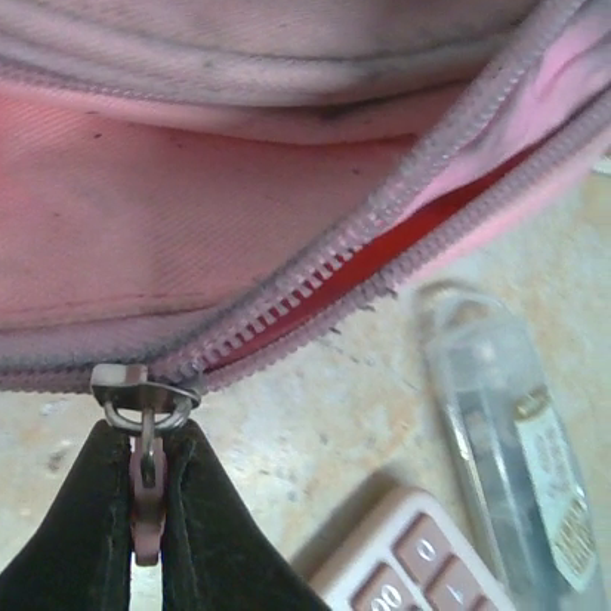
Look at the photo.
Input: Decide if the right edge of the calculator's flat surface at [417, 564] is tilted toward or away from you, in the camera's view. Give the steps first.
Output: Normal (right, down, forward): (0.59, -0.19, -0.79)
Result: away
